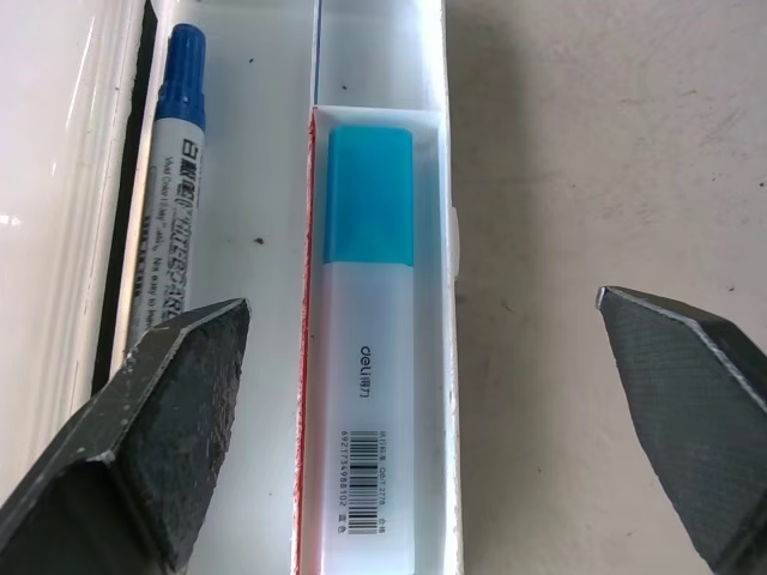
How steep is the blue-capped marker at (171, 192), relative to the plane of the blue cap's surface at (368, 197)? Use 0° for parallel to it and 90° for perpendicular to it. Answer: 1 deg
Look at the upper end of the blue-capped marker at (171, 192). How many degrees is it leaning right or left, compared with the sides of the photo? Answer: Right by 6 deg
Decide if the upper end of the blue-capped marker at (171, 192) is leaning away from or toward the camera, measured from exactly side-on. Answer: Away from the camera
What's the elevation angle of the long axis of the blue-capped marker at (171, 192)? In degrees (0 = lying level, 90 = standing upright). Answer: 0 deg
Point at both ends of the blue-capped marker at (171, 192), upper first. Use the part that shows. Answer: (191, 25) and (154, 348)
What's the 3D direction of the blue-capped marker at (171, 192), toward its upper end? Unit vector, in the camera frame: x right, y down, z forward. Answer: x=-0.01, y=-0.97, z=0.25
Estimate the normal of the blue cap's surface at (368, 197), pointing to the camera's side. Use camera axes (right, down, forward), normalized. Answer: x=0.04, y=-0.27, z=-0.96
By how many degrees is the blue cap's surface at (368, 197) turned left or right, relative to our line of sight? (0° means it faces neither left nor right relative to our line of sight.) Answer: Right by 1 deg
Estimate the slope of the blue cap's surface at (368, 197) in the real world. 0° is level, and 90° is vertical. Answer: 3 deg
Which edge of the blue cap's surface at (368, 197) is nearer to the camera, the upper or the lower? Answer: The lower edge
